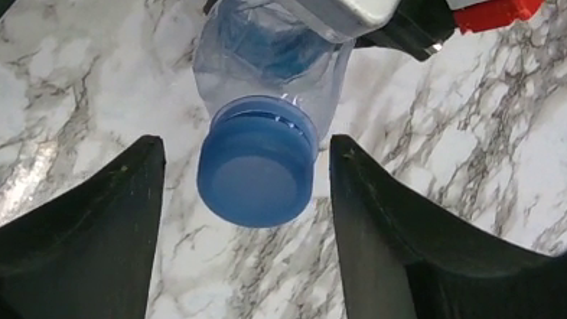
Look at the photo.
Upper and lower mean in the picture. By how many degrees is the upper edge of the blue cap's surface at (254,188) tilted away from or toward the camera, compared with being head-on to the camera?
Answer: 39 deg toward.
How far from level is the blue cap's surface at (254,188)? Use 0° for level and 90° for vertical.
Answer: 34 deg.
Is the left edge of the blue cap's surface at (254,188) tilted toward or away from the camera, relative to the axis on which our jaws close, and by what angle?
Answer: 2 deg away.
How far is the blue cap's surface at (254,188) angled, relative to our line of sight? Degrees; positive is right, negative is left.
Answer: -4
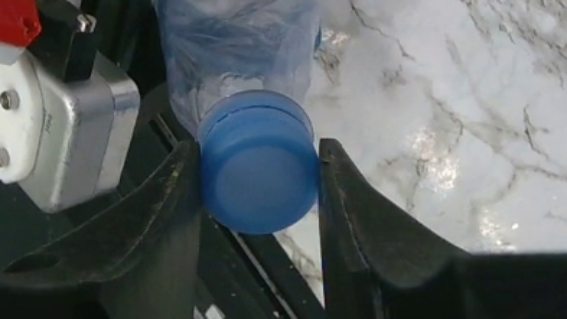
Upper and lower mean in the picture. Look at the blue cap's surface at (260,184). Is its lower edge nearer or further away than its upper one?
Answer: Further away.
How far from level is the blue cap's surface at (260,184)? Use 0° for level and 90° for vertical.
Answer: 31 deg.
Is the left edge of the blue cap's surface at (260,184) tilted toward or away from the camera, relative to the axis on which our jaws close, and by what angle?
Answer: 8 deg toward.
